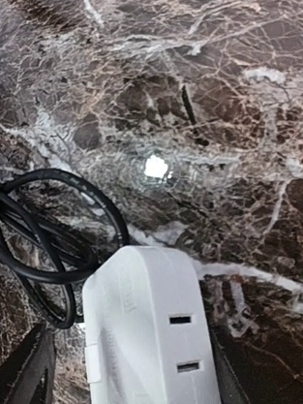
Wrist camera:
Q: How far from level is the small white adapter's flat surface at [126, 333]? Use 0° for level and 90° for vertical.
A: 23 degrees
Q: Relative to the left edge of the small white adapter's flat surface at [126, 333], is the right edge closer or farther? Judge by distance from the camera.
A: Closer
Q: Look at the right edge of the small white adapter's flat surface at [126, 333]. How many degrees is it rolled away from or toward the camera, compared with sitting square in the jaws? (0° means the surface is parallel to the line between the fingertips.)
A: Toward by 53 degrees
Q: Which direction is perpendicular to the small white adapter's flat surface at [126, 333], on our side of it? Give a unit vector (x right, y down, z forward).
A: (-0.76, -0.15, -0.63)
